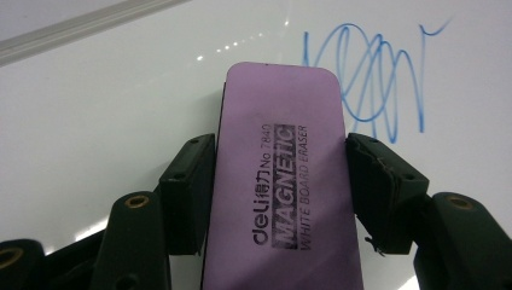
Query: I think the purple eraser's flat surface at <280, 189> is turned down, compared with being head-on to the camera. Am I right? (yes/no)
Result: no
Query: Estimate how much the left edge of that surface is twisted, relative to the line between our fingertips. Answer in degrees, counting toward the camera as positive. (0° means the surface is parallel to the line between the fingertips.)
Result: 2
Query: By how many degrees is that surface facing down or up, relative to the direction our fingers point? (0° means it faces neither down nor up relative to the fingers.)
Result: 44 degrees up
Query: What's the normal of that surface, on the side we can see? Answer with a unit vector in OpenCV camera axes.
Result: (0.04, -0.45, -0.89)
